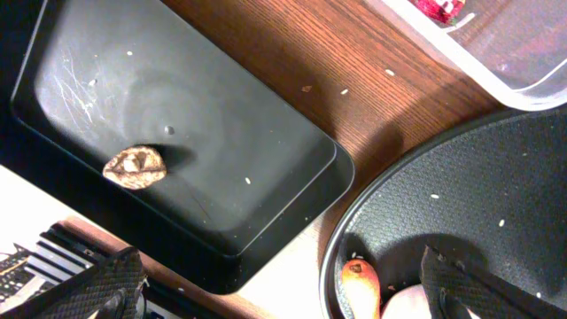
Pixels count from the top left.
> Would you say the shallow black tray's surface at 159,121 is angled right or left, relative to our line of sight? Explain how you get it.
Normal (right, down, forward): [-0.08, 0.40, -0.91]
Result: Left
